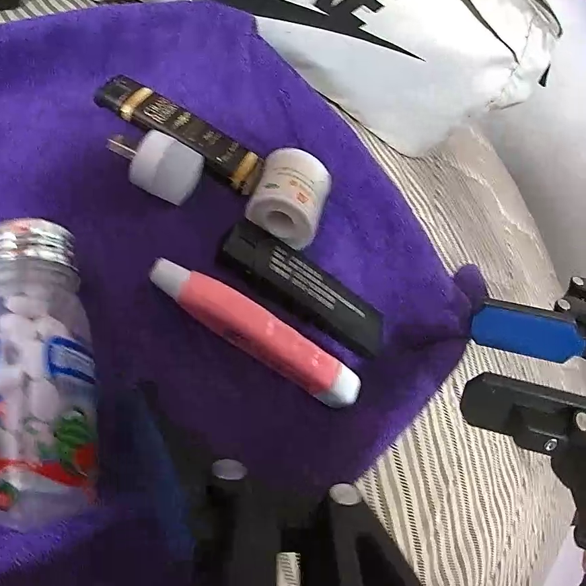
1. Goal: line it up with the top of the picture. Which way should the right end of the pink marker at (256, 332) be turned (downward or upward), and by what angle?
turn it 34 degrees up
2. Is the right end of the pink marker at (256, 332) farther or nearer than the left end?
farther
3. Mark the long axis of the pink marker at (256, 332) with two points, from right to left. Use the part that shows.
(355, 401) and (153, 265)
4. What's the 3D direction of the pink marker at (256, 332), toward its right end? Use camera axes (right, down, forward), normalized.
x=0.80, y=0.52, z=0.29
